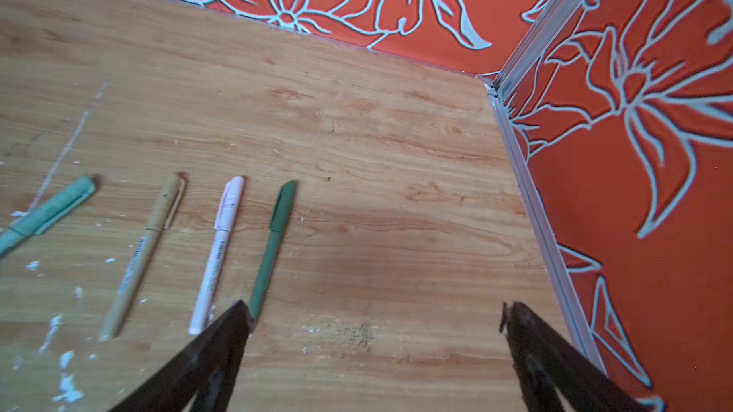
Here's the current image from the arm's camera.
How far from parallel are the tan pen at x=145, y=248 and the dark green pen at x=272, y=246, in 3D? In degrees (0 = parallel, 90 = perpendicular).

5 degrees

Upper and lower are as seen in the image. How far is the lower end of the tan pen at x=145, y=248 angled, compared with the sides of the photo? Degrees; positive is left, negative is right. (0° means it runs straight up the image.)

24

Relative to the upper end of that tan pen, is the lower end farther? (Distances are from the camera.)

no

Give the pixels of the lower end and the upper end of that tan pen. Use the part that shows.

x=103, y=341 and x=178, y=175

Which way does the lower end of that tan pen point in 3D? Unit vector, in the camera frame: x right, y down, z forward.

x=0.01, y=0.89, z=-0.46

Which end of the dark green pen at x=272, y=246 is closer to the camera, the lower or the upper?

the lower end

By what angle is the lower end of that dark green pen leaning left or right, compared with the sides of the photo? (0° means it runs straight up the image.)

16 degrees left

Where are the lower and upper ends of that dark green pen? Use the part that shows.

x=250, y=324 and x=291, y=179

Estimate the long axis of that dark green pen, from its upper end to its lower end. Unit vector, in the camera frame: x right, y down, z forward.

x=-0.08, y=0.88, z=-0.47

